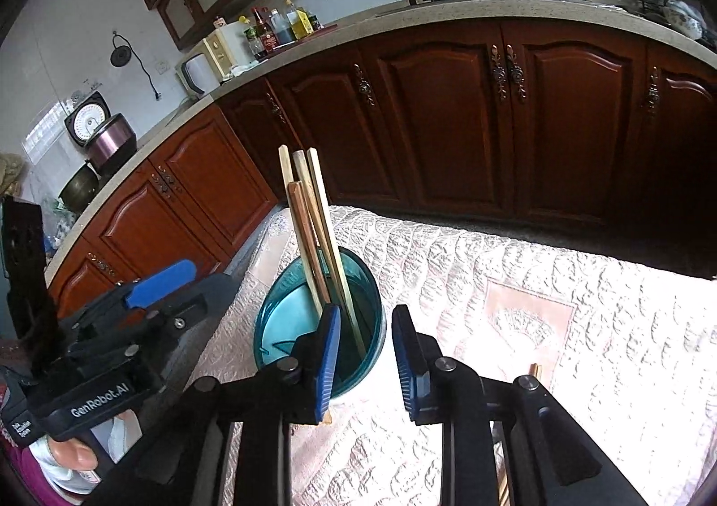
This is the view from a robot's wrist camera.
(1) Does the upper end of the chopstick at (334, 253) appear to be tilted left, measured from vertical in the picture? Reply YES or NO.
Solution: YES
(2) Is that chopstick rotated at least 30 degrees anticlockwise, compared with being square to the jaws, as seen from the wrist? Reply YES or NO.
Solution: NO
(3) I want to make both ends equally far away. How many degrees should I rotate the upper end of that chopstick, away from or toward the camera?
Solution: turn it away from the camera by 17 degrees
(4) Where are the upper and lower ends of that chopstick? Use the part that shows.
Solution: (308, 148) and (364, 357)
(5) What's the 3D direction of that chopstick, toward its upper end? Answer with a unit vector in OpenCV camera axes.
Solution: x=-0.23, y=-0.93, z=-0.27
